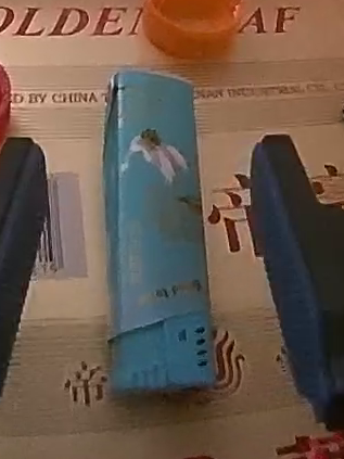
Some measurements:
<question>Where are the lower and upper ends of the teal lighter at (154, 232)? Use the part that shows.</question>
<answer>(159, 394) and (150, 69)</answer>
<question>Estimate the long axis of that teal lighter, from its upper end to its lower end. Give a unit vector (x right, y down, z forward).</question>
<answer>x=0.04, y=0.92, z=-0.39</answer>
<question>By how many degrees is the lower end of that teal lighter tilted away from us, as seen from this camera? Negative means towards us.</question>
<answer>-24</answer>
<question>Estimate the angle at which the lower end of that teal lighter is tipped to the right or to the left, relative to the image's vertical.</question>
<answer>1° to the right.</answer>
